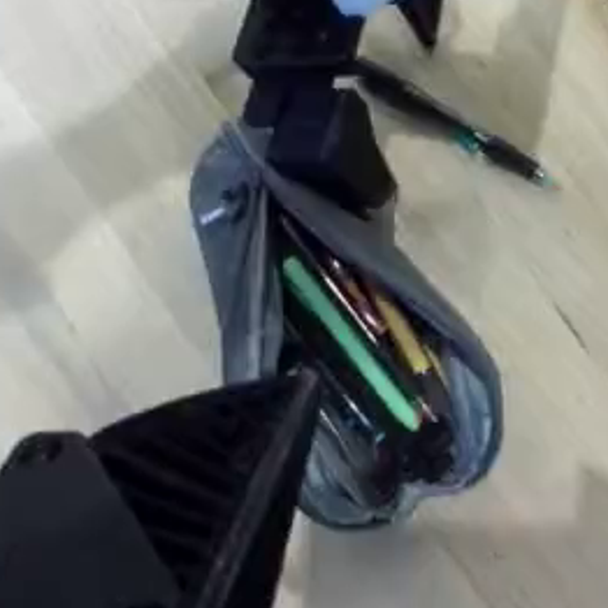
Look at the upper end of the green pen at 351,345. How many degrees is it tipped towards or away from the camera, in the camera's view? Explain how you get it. Ends: upper 284,259; lower 417,429
Axis, lower to upper (right, down, forward): x=-0.60, y=-0.78, z=0.18
Result: 6 degrees away
